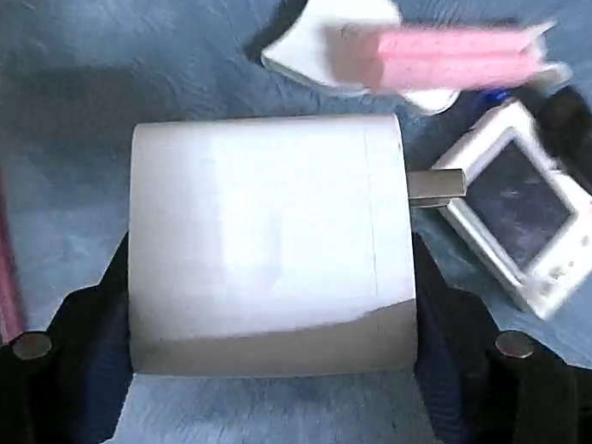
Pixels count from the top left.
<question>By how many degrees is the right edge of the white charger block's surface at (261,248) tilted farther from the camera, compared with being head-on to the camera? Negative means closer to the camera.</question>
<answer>6</answer>
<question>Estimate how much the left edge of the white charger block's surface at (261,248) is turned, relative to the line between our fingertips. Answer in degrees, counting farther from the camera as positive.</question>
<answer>-6</answer>
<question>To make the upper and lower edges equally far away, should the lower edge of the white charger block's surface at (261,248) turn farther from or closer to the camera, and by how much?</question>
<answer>turn it farther from the camera by 4 deg</answer>
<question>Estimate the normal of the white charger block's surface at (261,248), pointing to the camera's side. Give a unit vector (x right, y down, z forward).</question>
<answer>[0.16, -0.13, -0.98]</answer>
